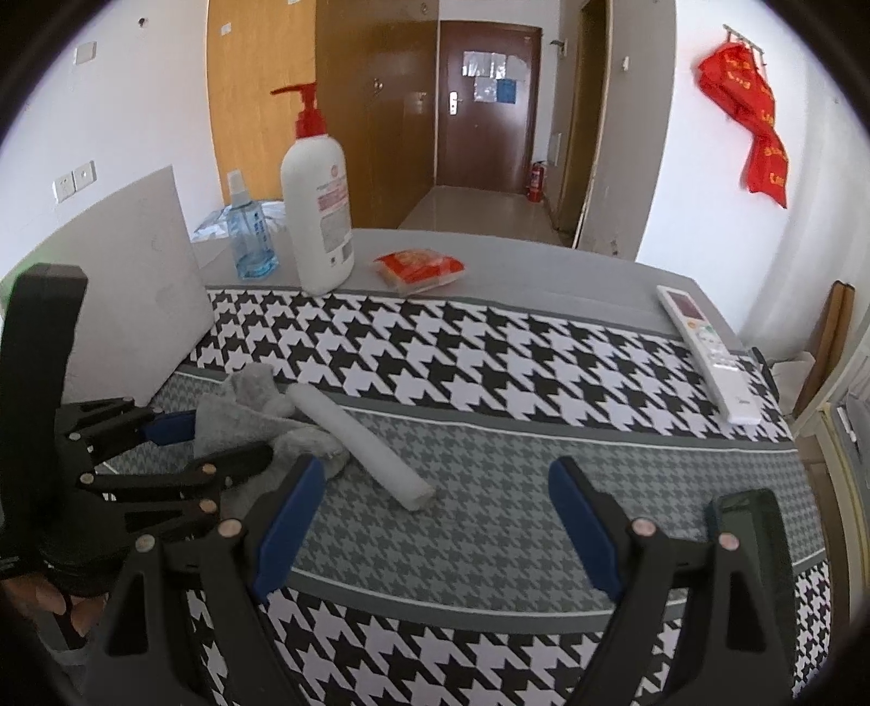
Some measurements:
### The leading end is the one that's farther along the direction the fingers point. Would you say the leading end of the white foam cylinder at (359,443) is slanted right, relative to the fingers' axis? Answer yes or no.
no

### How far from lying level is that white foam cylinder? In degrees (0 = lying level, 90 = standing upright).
1°

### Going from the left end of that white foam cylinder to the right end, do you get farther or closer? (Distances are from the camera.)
closer

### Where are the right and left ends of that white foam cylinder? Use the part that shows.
(429,502) and (294,380)

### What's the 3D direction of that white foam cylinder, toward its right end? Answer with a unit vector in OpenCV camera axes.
(0.76, 0.46, -0.46)

